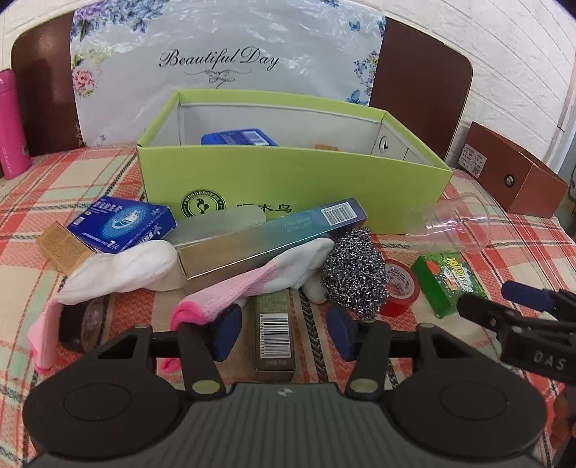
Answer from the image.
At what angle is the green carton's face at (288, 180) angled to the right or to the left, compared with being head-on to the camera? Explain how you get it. Normal (right, down, forward): (0.16, 0.72, -0.68)
Result: 11° to the right
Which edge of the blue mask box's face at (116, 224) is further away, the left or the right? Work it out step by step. Normal (right, down, forward): (-0.09, -0.75, -0.65)
Result: the left edge
